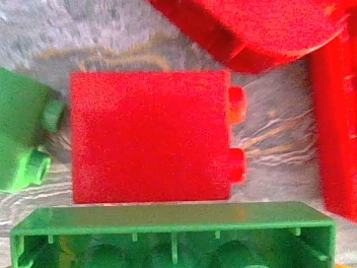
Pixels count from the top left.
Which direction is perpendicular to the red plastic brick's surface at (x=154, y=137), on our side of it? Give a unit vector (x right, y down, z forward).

x=0.08, y=-0.02, z=-1.00

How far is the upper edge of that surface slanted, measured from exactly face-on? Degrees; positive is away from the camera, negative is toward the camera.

0

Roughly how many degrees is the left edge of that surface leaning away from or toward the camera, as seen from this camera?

toward by 1°

